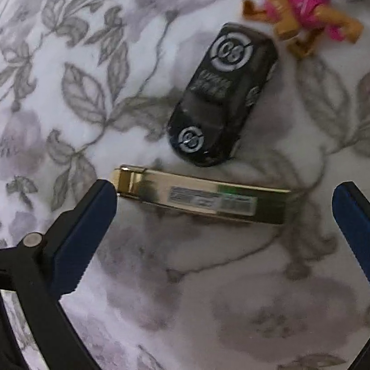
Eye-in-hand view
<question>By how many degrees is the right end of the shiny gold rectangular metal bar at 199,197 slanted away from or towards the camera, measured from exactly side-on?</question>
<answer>7 degrees towards the camera</answer>
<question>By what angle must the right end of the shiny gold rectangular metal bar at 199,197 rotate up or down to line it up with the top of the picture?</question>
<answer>turn it 10 degrees up</answer>
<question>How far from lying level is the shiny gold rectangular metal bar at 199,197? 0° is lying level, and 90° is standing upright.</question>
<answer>7 degrees</answer>
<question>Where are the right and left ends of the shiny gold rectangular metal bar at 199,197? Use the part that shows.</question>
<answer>289,209 and 111,177</answer>
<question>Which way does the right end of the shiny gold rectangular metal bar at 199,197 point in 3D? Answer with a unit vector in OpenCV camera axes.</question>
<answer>x=0.97, y=0.18, z=-0.17</answer>
